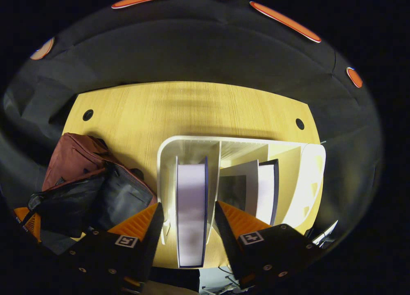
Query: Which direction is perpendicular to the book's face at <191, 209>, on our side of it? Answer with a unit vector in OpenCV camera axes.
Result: (0.16, -0.24, -0.96)
